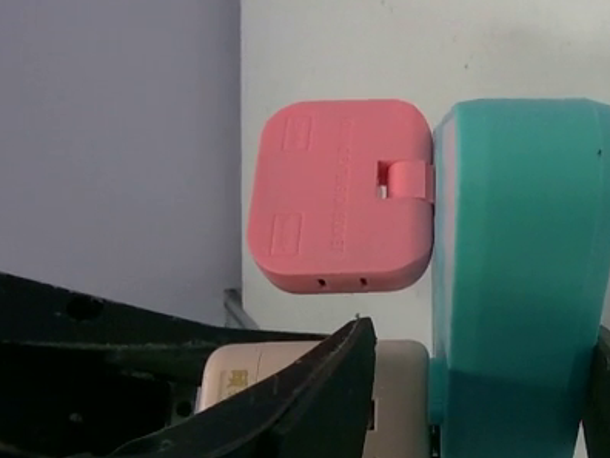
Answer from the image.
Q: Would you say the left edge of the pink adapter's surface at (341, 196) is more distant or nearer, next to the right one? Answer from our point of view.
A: more distant
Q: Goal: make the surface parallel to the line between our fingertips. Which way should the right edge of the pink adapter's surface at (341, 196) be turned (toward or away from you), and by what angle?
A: turn it away from me by 4 degrees
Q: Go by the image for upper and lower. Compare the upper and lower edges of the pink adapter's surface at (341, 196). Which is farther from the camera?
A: the upper edge
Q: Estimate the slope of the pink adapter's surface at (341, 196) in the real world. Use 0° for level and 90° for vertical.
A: 55 degrees
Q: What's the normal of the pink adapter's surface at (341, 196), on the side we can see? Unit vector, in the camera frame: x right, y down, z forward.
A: x=-0.32, y=-0.44, z=-0.84
